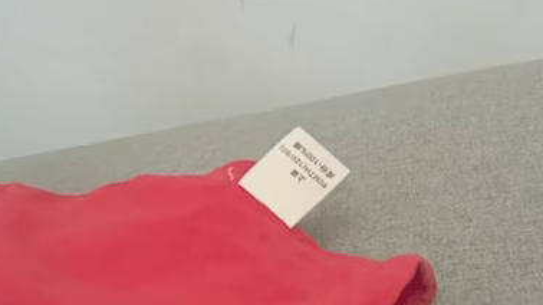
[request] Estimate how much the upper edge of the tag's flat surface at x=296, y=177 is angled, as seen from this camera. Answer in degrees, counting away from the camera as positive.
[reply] 19
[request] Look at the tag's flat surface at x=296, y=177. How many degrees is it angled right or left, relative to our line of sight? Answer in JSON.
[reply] {"direction": "right", "degrees": 5}
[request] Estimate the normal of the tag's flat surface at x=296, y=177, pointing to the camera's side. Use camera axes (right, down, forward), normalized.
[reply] x=0.05, y=-0.36, z=-0.93
